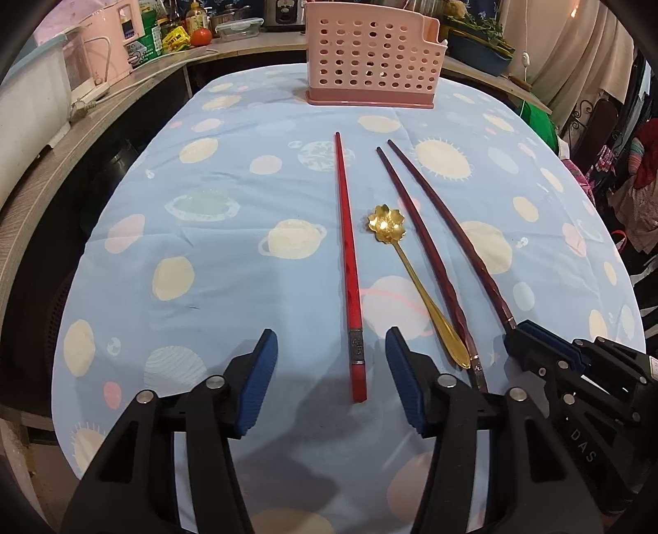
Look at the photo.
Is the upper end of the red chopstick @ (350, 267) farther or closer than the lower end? Farther.
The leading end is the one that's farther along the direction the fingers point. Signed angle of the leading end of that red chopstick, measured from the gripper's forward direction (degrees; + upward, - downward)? 44
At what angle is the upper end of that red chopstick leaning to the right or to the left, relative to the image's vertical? 5° to the left.
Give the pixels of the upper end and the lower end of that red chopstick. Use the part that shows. (337, 132) and (359, 402)
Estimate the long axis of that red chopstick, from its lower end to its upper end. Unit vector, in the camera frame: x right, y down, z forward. [-0.03, -0.86, 0.50]
